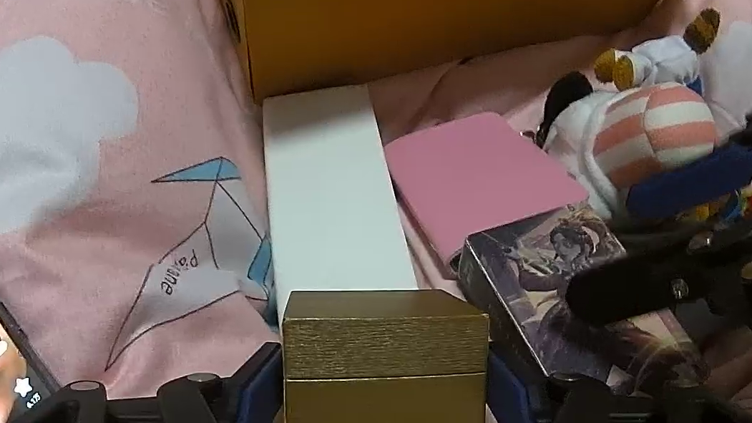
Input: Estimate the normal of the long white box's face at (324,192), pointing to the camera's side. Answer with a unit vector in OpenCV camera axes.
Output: x=0.05, y=-0.49, z=-0.87
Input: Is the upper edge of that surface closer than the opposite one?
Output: no
